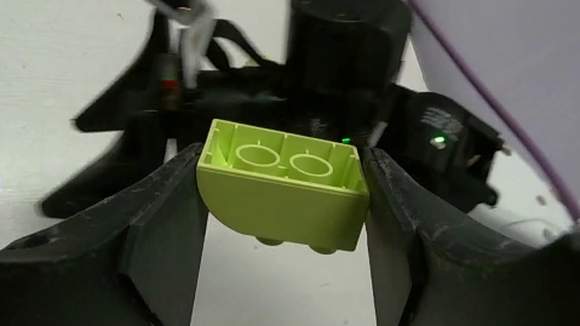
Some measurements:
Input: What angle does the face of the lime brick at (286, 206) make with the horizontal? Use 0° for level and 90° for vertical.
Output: 65 degrees
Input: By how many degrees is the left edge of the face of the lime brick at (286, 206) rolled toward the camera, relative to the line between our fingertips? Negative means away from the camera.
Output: -1
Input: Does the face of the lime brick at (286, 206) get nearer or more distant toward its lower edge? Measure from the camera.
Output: more distant
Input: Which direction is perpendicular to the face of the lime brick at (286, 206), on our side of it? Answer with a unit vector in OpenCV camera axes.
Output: [-0.05, 0.57, -0.82]
